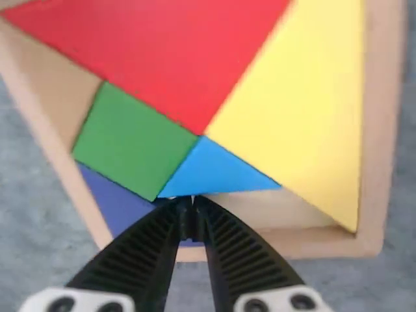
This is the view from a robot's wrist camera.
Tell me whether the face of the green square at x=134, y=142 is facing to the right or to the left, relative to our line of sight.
Left

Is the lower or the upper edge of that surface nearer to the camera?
Upper

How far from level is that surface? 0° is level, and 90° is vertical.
2 deg

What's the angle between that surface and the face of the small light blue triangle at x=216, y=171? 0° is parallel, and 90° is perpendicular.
2 deg

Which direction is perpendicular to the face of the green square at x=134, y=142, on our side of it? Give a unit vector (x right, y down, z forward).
x=-0.10, y=0.50, z=-0.86

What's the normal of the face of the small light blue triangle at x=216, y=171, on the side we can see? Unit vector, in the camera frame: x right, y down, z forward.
x=-0.07, y=0.52, z=-0.85

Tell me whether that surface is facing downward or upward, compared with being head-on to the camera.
Down

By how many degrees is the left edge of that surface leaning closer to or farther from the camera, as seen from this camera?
Farther by 3 deg

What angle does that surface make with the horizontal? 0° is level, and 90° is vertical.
0 deg

